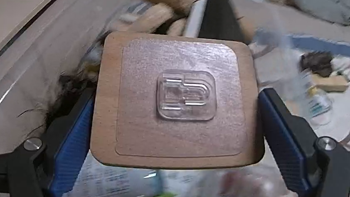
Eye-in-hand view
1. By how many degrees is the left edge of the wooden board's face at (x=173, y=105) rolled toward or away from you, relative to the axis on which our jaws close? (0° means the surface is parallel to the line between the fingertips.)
6° toward
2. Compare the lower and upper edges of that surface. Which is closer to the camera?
Lower
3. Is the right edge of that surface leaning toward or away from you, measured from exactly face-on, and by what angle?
7° away
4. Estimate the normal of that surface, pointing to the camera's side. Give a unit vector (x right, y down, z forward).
[0.11, -0.30, -0.95]
